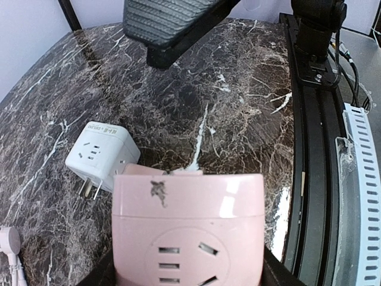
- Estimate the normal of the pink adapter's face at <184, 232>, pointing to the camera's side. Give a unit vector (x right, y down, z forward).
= [-0.01, -0.26, -0.96]
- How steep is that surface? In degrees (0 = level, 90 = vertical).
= 20 degrees
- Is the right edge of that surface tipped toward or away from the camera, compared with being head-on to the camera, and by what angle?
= toward by 2 degrees
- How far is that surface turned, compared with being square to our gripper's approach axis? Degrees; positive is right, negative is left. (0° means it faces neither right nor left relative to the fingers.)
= -1
